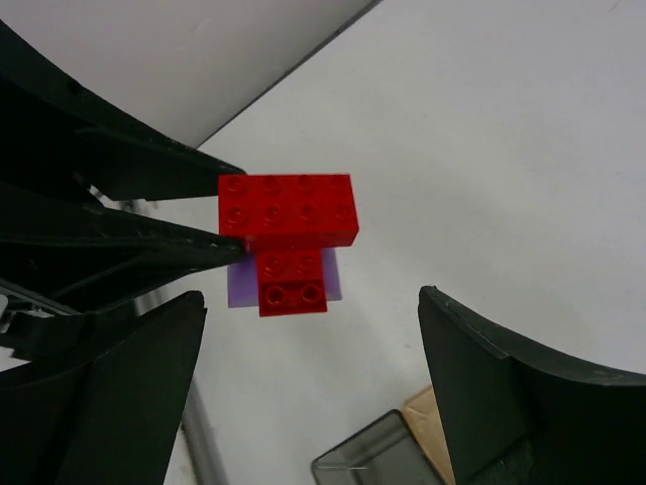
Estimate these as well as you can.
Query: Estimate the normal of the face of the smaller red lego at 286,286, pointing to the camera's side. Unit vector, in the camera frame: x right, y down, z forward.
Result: x=0.17, y=-0.30, z=-0.94
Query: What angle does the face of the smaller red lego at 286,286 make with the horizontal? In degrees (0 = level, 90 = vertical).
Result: 36°
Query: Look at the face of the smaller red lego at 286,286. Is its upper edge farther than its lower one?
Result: Yes
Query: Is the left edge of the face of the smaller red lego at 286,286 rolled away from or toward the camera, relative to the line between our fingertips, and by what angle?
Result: 11° toward
